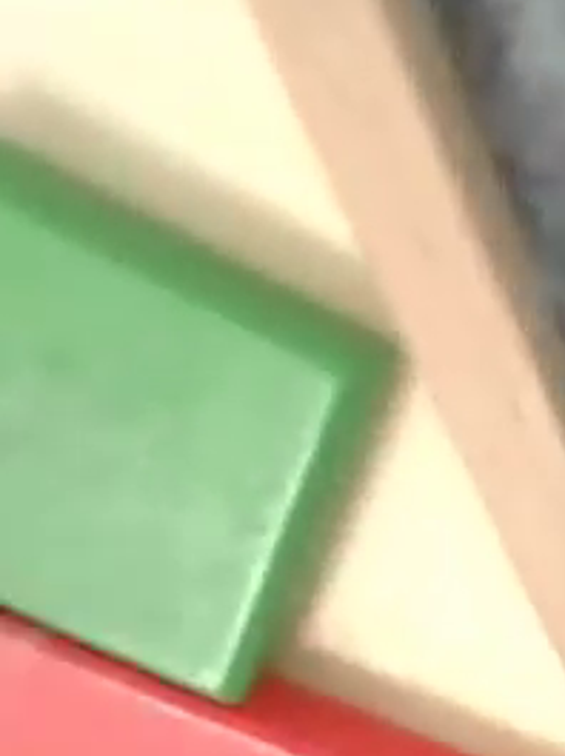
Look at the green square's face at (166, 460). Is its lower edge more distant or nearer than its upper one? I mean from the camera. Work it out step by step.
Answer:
Normal (right, down, forward): x=-0.41, y=0.29, z=-0.86
Result: more distant
